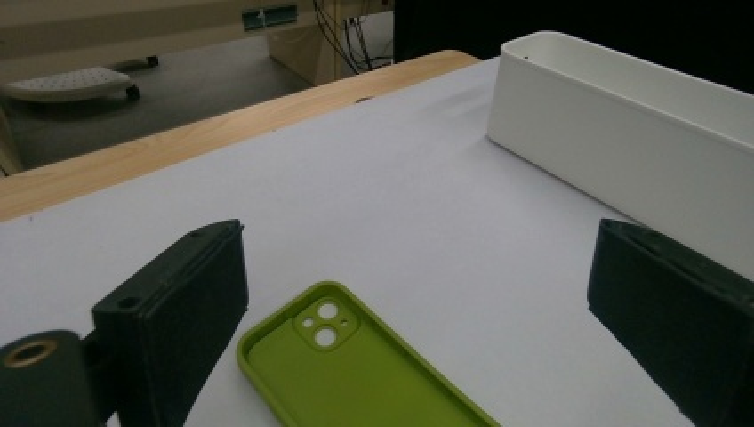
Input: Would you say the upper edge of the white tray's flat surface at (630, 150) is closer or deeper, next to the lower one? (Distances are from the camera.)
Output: Closer.
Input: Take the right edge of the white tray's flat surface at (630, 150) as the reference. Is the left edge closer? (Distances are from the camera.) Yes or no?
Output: No.
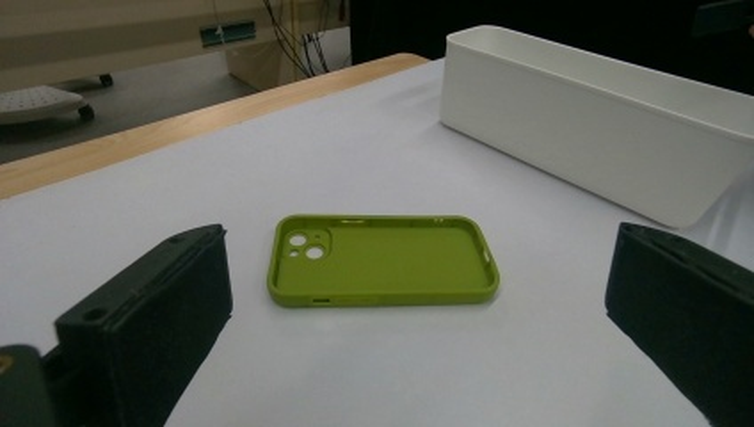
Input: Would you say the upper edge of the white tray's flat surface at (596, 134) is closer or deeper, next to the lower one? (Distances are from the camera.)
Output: Closer.
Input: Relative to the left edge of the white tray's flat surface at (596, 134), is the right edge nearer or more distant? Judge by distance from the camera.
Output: Nearer.
